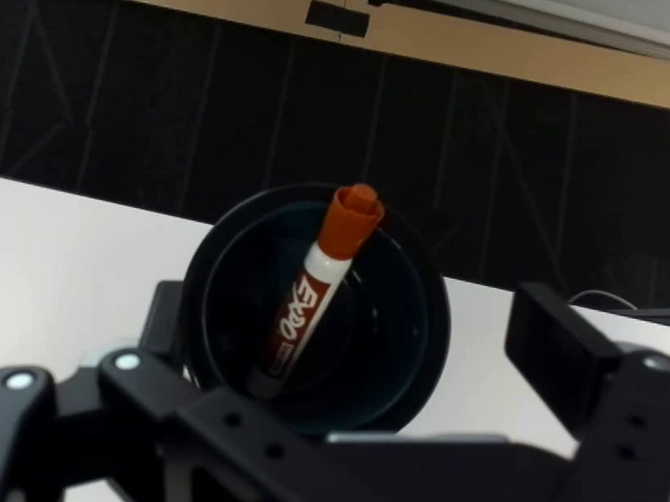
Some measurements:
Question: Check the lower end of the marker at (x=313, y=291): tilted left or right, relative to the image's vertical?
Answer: left

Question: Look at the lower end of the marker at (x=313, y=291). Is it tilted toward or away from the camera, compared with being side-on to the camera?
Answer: away

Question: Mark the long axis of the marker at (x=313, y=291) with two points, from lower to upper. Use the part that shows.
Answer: (x=257, y=397) and (x=368, y=185)

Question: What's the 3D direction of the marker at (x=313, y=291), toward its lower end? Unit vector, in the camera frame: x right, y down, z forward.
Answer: [-0.38, 0.73, 0.57]

